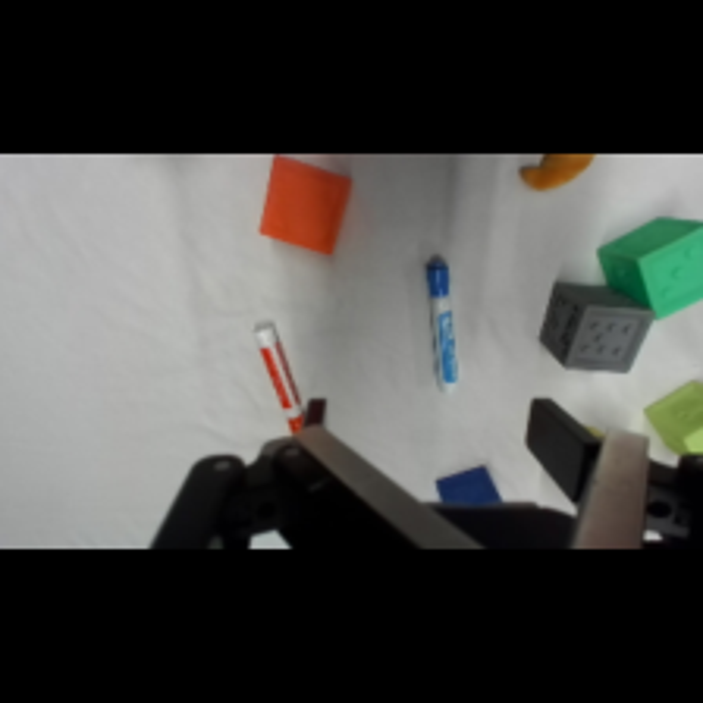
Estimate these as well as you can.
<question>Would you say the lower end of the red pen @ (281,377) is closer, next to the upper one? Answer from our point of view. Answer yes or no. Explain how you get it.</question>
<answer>Ends: lower (301,429); upper (260,324)
Axis, upper to lower (right, down, forward): [0.28, 0.91, 0.30]
Result: no</answer>
